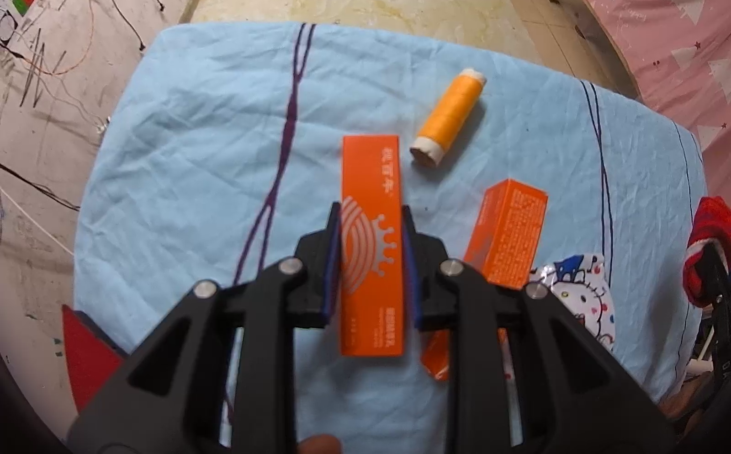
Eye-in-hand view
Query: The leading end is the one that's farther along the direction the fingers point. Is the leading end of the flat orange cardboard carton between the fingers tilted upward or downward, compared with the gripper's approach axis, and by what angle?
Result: Upward by 53 degrees.
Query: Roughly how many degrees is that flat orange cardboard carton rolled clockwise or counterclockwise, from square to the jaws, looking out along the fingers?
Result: 0 degrees.
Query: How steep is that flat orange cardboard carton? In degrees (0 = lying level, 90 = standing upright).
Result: 1 degree.
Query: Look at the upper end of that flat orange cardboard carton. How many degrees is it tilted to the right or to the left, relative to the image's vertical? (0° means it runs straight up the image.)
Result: 0 degrees.
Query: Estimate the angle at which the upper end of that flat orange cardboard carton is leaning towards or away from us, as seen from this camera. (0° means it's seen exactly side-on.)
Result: Away from us by 2 degrees.
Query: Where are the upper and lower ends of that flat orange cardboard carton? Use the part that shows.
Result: column 372, row 134 and column 373, row 357
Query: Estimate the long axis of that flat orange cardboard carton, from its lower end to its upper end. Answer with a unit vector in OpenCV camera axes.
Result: x=0.00, y=-0.99, z=0.10
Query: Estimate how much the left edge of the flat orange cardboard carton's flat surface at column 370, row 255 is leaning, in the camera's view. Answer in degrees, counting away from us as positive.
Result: -1
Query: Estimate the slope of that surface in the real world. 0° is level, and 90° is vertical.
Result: 2 degrees.
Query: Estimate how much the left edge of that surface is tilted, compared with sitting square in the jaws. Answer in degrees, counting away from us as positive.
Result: 0
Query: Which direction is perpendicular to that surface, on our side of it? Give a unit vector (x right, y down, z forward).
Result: x=0.00, y=-0.10, z=-0.99
